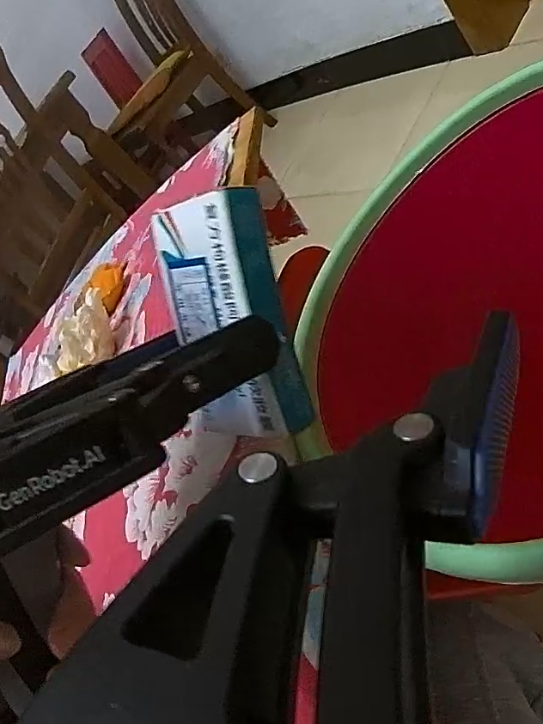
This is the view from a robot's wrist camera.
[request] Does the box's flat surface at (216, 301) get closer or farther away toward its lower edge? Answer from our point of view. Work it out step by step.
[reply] Normal (right, down, forward): x=-0.67, y=0.32, z=-0.67
Result: farther away
